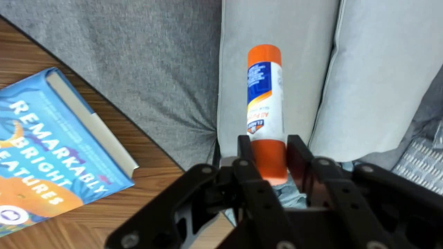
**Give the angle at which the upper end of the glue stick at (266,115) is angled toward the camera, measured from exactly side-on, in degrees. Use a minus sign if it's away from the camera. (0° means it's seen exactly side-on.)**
-29

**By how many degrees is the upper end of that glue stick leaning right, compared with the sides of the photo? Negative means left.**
-4

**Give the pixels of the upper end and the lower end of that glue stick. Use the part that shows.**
(261,44) and (271,184)

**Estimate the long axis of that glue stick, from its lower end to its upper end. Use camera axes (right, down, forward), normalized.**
x=0.01, y=-0.91, z=0.42

